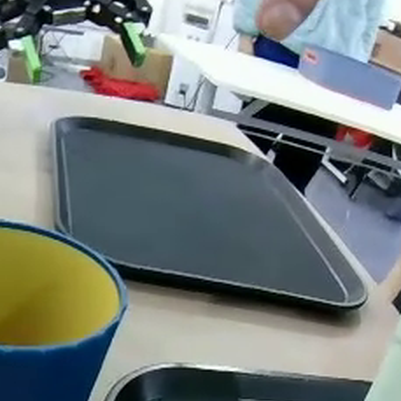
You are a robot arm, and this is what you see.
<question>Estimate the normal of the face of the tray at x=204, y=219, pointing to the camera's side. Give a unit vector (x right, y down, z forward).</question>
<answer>[0.28, -0.89, -0.35]</answer>
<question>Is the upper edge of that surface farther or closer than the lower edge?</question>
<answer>farther</answer>
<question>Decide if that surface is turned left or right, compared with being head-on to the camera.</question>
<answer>right</answer>
